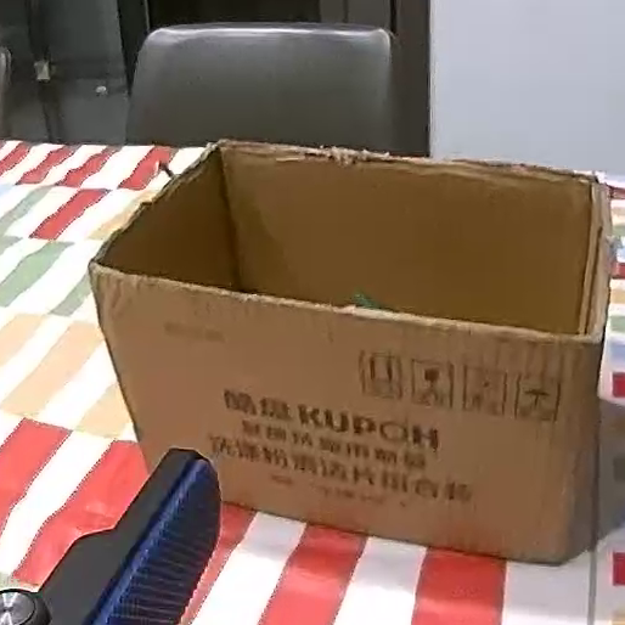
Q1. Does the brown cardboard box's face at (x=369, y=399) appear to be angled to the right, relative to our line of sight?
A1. No.

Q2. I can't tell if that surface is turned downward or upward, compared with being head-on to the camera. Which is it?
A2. Down.

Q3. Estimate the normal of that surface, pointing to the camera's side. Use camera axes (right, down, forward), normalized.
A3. x=-0.35, y=0.58, z=-0.73

